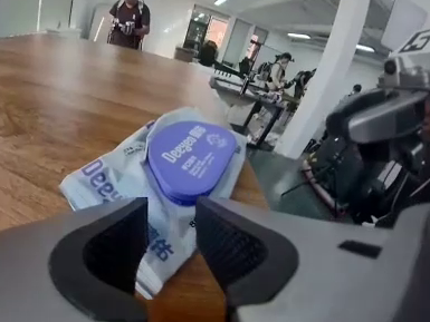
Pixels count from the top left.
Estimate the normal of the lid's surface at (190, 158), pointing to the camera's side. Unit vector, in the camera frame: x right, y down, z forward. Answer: (0.36, -0.61, -0.71)
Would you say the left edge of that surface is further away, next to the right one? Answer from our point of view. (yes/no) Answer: No.
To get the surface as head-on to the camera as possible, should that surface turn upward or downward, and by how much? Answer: Turn it 39 degrees downward.
